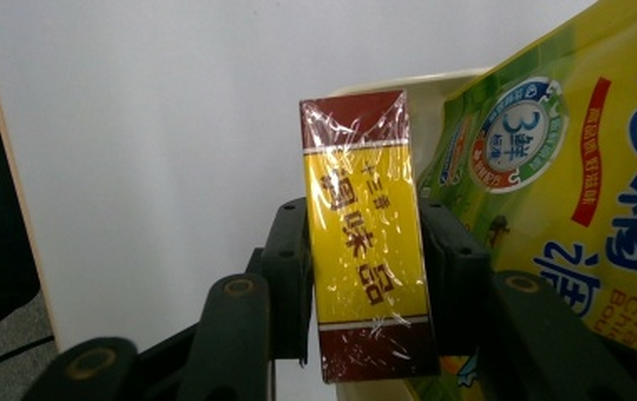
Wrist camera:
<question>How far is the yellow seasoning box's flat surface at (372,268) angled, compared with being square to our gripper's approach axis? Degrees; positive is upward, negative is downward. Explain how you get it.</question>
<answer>Normal (right, down, forward): (-0.10, -0.12, -0.99)
Fingers: (0.02, -0.31, 0.95)
Result: 25</answer>
